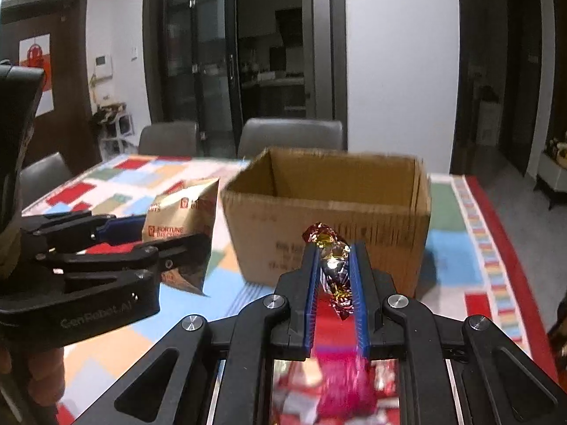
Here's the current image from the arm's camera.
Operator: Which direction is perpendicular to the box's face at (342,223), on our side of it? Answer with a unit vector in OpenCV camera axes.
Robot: [-0.37, 0.55, -0.75]
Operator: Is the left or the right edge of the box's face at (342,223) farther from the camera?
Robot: The left edge
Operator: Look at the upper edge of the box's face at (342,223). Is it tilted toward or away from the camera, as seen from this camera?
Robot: Toward the camera
